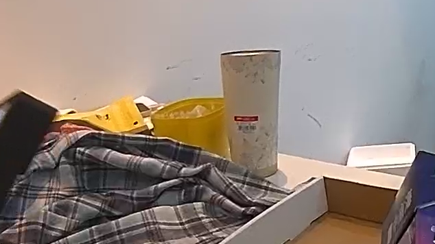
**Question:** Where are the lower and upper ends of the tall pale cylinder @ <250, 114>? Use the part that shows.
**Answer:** <254, 179> and <250, 49>

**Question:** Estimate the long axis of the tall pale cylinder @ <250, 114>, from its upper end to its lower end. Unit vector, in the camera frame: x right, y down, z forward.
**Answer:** x=0.07, y=0.97, z=0.25

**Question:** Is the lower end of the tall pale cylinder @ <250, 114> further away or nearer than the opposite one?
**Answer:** further away

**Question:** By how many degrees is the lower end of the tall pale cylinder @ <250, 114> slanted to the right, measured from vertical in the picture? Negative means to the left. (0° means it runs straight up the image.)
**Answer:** 2

